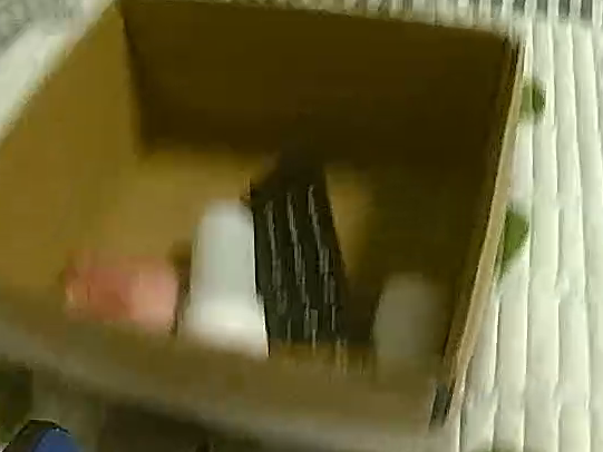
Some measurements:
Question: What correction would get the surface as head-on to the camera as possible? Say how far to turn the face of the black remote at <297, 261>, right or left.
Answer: turn it right by 6 deg

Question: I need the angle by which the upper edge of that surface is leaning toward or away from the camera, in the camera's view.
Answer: away from the camera by 35 deg

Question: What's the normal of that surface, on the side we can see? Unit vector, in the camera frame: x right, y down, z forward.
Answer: [-0.08, -0.61, -0.79]

